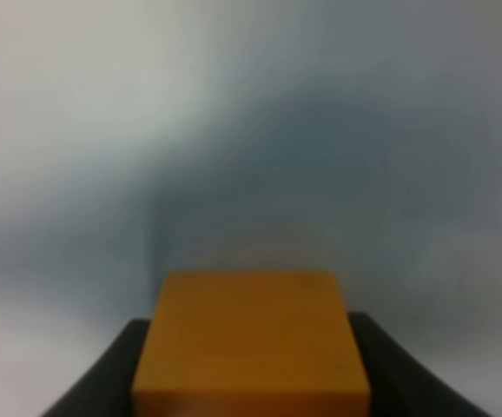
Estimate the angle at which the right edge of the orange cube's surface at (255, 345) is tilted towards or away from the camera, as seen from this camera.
0 deg

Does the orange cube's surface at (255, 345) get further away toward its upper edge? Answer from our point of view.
Yes

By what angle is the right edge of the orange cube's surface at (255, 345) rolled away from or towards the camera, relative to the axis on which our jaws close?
3 deg towards the camera

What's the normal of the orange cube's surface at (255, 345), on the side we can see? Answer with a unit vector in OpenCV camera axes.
[-0.01, -0.89, -0.45]

